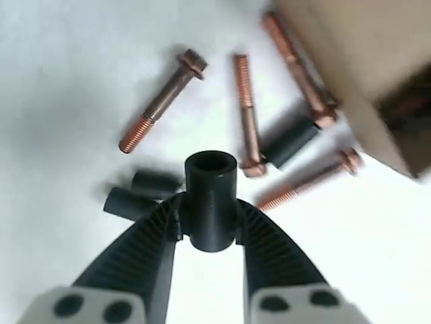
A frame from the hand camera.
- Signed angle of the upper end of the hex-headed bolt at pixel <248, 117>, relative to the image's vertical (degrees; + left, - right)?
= 7
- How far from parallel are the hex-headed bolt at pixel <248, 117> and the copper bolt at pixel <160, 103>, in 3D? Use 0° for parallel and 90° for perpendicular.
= 50°
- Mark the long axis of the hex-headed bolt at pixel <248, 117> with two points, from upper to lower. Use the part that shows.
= <240, 54> and <255, 177>
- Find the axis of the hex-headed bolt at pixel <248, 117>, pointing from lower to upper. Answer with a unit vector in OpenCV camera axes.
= (-0.15, -0.96, -0.22)
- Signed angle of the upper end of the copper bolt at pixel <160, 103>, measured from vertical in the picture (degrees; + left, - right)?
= -38
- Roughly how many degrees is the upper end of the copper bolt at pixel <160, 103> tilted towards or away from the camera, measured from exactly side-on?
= Towards by 16°
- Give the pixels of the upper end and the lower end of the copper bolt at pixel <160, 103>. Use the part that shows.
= <198, 55> and <122, 151>
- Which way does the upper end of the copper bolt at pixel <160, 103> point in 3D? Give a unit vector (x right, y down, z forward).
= (0.65, -0.70, -0.30)
